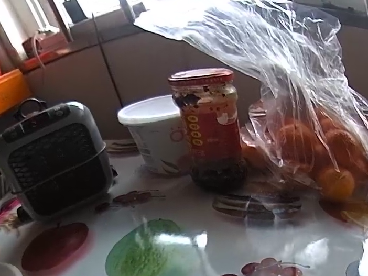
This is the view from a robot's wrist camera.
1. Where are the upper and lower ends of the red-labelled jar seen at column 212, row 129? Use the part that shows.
column 198, row 69 and column 224, row 191
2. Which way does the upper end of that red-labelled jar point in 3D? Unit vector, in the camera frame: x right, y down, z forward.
x=-0.20, y=-0.93, z=-0.31
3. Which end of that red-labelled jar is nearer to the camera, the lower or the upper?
The upper end.
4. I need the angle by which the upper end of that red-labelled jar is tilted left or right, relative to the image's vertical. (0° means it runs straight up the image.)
Left by 12 degrees.
